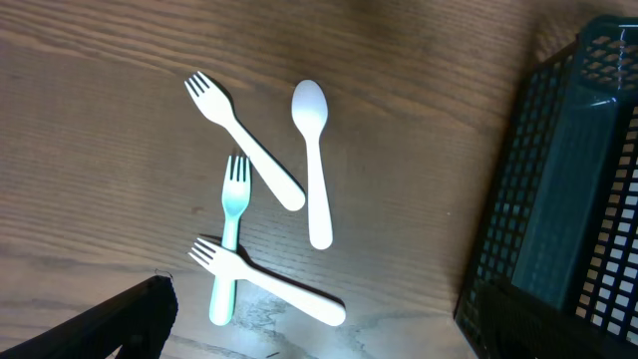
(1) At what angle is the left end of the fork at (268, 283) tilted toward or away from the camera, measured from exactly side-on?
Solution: 6 deg toward
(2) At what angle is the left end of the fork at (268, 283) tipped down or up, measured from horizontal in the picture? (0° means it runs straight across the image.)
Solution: 25 deg up
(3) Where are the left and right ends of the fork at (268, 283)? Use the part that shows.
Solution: (191, 247) and (345, 318)
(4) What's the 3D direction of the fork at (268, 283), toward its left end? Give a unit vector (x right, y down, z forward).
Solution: (-0.89, -0.45, -0.10)
